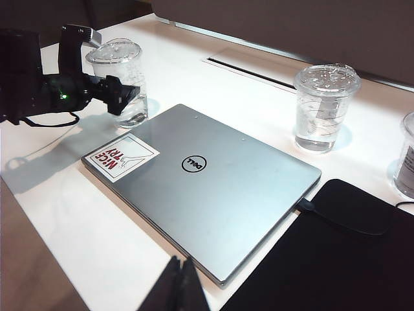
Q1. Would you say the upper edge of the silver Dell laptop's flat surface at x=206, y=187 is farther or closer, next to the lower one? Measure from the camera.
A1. farther

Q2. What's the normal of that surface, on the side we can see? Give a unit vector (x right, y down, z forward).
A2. [-0.07, -0.75, -0.65]

